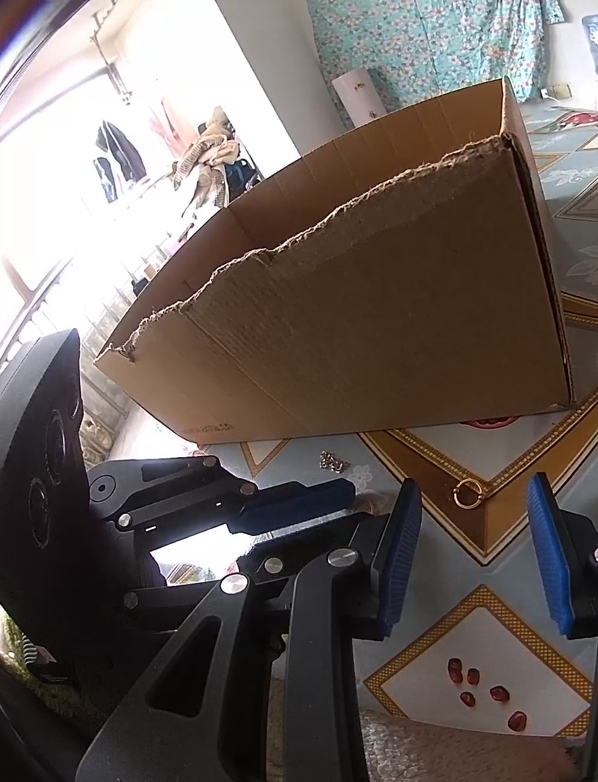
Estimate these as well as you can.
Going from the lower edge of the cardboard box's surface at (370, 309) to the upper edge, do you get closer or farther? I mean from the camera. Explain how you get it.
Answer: Normal (right, down, forward): x=-0.31, y=0.82, z=-0.49
Result: Closer
